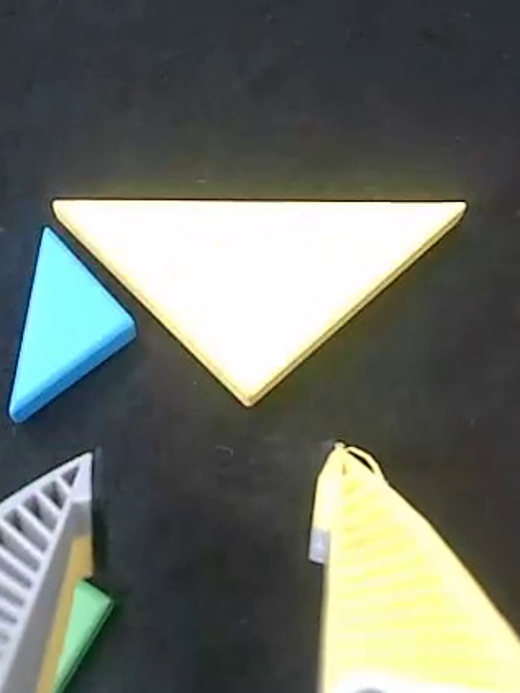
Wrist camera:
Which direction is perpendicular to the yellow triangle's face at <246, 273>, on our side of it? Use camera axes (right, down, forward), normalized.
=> (0.08, -0.38, -0.92)
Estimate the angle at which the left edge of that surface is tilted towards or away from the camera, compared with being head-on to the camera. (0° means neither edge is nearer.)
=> Towards the camera by 4°
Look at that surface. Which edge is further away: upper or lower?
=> The upper edge
